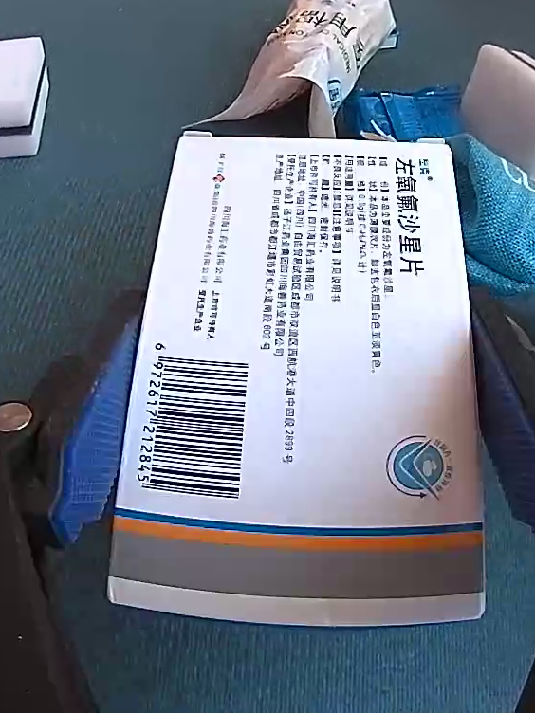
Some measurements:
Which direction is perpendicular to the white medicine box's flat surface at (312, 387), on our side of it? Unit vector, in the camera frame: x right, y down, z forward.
(-0.05, -0.29, -0.96)

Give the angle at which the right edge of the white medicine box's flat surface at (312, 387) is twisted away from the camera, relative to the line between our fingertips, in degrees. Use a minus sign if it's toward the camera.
0

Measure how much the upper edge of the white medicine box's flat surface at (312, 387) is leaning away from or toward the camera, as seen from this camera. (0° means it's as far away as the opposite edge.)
Away from the camera by 14 deg.

